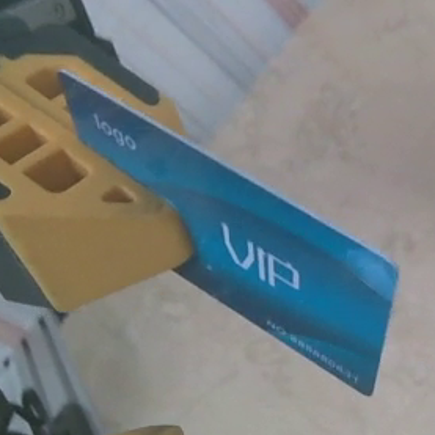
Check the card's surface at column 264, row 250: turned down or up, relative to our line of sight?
Down

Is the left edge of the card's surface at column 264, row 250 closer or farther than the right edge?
Farther

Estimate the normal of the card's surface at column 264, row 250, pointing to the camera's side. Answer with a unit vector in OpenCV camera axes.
[-0.66, 0.58, -0.47]

